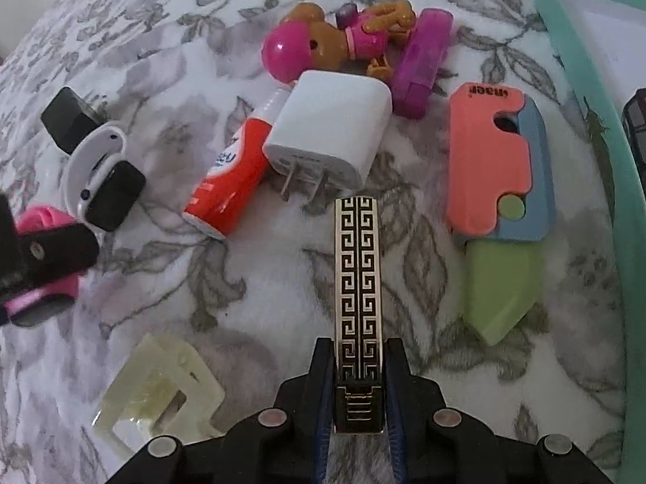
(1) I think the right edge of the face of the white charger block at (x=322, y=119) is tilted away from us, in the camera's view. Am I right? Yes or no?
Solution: No
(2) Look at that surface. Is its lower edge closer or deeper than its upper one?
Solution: Closer
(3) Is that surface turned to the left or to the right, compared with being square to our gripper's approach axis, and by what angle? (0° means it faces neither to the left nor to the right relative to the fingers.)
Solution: 10° to the left
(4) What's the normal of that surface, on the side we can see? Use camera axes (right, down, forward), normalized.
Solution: [-0.22, -0.32, -0.92]
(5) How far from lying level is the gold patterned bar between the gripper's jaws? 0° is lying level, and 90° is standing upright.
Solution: 1°
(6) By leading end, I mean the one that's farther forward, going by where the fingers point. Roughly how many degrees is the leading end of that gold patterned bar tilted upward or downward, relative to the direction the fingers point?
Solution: 57° upward
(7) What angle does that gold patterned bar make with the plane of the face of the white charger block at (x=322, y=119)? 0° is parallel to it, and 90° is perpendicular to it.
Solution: 1°
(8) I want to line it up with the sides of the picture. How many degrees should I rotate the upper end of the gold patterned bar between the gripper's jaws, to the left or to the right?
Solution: Turn it 2° to the right
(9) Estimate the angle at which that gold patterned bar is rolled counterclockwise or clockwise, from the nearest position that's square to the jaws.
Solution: 2° counterclockwise
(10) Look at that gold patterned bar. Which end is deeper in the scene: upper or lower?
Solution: The upper end
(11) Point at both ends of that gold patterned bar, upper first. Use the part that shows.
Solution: (x=354, y=196) and (x=362, y=434)
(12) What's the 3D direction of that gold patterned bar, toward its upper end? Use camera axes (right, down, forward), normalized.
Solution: [0.00, -0.94, 0.34]
